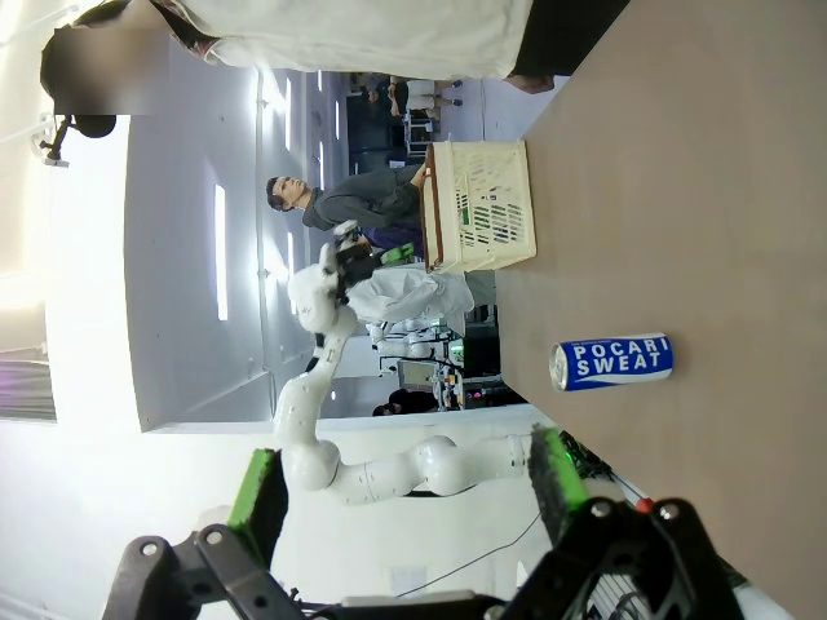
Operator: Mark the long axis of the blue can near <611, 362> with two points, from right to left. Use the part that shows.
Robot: <673, 354> and <549, 370>
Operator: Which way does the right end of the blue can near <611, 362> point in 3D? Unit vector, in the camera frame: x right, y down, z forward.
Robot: (0.99, -0.10, -0.06)
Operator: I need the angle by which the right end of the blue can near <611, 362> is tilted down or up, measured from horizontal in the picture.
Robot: 8° up.
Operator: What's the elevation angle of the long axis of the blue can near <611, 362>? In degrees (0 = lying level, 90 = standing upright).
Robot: 84°.
